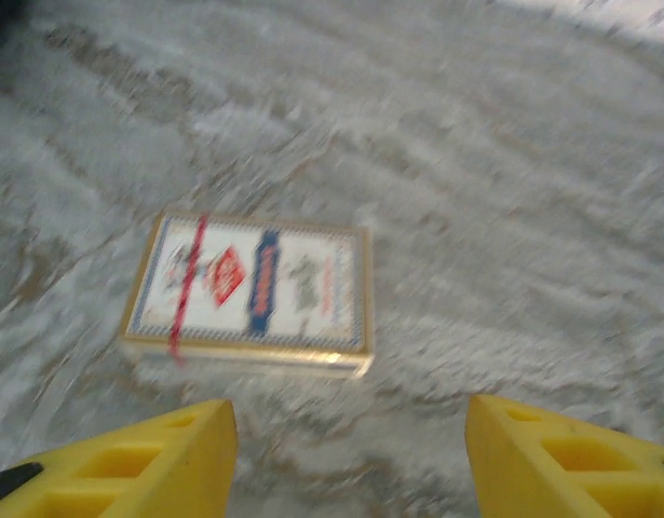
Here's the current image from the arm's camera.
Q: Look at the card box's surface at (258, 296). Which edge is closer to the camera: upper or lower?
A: lower
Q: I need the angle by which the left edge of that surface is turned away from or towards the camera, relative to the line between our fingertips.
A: 9° towards
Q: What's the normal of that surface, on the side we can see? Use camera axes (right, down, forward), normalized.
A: x=0.12, y=-0.54, z=-0.83
